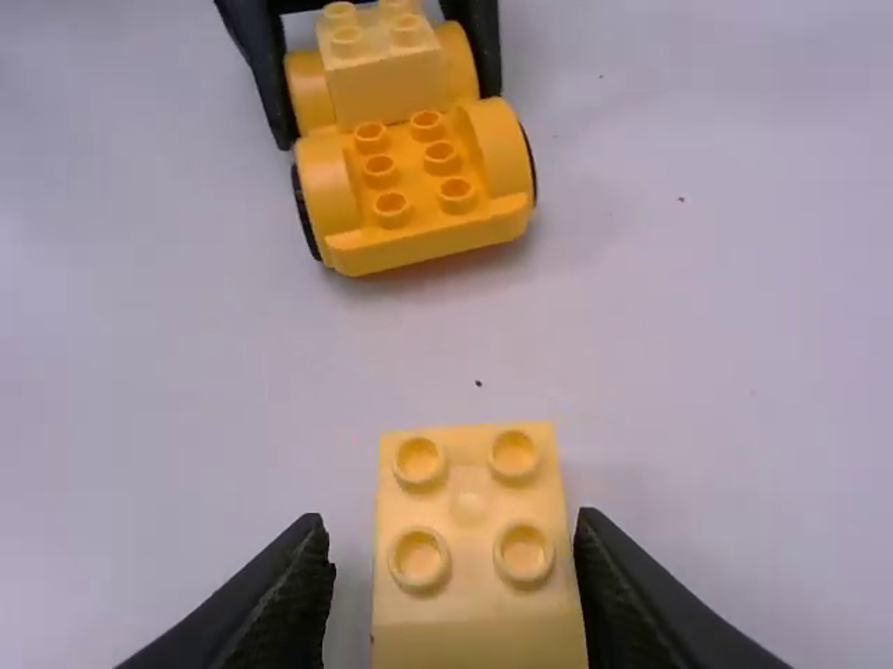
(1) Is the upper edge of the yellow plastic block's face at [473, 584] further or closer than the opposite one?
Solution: further
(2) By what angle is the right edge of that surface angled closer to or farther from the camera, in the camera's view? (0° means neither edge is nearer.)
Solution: 1° closer
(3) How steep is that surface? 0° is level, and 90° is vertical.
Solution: 2°
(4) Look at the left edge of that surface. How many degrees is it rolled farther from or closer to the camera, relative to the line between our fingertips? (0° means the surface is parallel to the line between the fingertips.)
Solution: 3° farther
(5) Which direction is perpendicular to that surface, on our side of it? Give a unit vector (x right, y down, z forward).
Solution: [-0.06, -0.62, -0.79]
